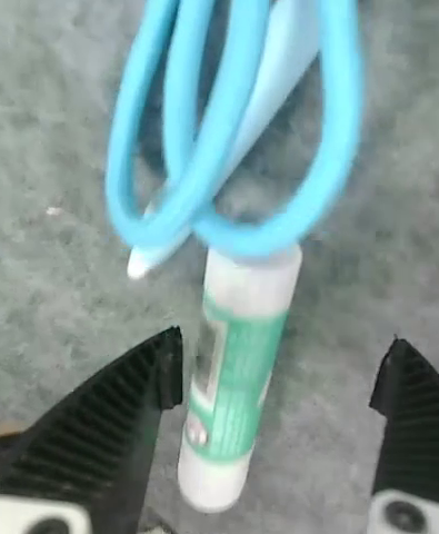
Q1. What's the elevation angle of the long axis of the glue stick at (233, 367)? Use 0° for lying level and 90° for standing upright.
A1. 2 degrees

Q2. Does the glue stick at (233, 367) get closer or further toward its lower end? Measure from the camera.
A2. further

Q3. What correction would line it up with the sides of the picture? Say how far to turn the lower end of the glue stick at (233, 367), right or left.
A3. turn it 12 degrees right

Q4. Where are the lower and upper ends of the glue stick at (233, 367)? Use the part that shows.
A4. (204, 512) and (260, 237)

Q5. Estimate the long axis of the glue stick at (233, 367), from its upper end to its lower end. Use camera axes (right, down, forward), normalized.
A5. [-0.14, 0.86, 0.49]

